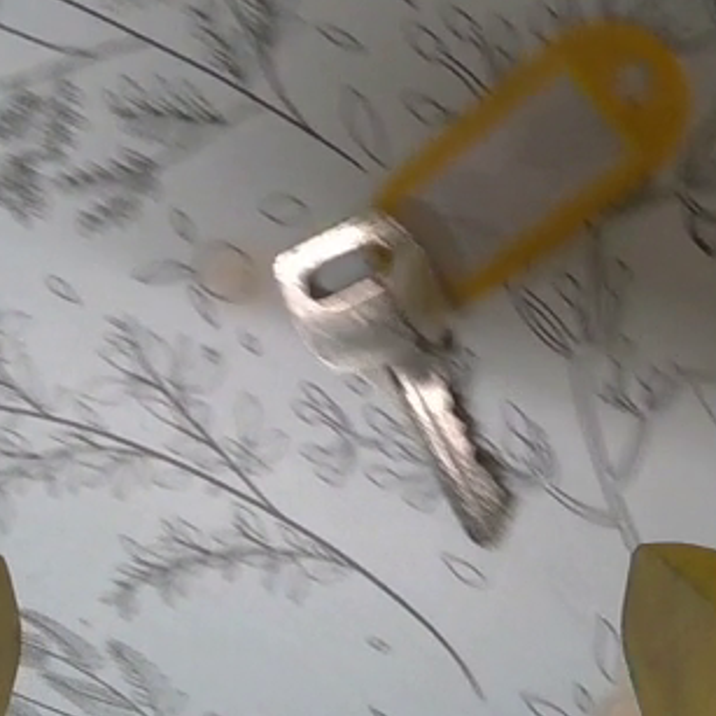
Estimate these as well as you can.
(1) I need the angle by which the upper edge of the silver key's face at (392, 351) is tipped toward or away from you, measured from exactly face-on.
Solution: Toward by 19 deg
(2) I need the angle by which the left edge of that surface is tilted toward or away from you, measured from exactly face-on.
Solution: Away by 10 deg
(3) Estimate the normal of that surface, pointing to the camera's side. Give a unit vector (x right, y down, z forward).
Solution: x=-0.20, y=0.32, z=-0.92
